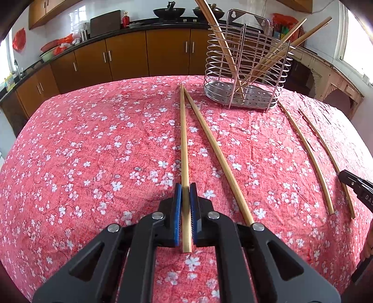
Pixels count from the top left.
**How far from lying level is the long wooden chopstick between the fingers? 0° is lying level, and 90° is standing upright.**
0°

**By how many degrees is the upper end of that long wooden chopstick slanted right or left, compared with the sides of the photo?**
2° left

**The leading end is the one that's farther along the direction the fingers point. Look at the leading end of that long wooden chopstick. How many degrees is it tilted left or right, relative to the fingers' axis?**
2° left

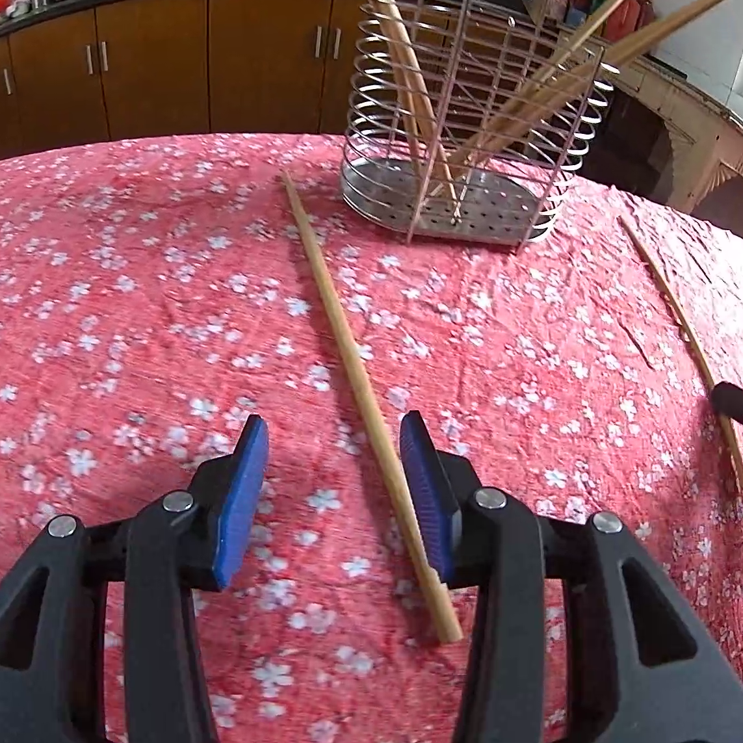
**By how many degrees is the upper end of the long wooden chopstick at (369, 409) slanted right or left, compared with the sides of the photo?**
19° left

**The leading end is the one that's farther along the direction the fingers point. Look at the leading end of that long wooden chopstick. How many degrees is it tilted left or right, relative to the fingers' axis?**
19° left

